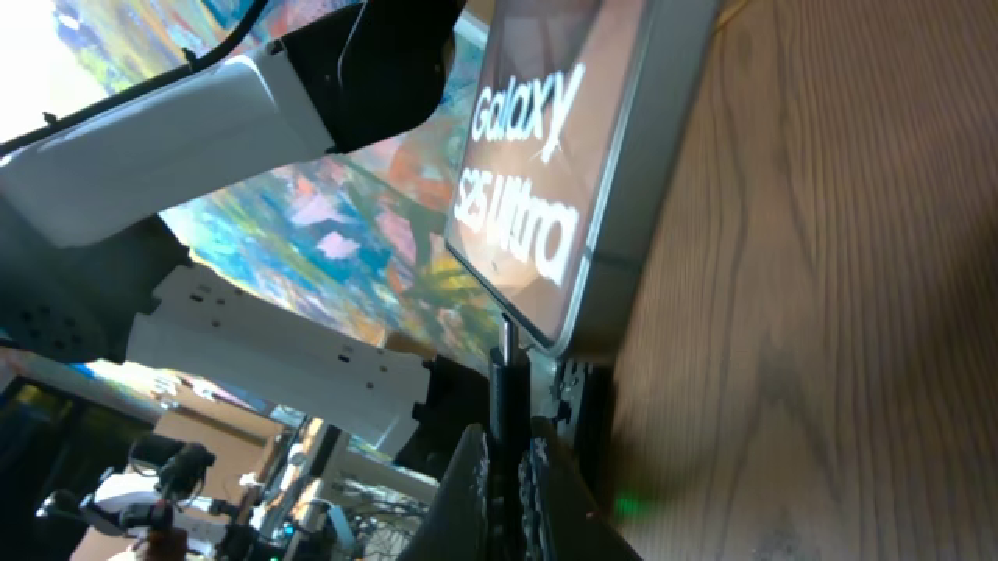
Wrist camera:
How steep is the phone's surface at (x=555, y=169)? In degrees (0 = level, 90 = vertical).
17°
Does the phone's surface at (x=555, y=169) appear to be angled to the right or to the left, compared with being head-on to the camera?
left
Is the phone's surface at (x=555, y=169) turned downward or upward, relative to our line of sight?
up
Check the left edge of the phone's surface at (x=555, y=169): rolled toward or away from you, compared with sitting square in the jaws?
away
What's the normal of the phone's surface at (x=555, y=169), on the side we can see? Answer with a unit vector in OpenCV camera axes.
x=-0.93, y=-0.18, z=-0.32
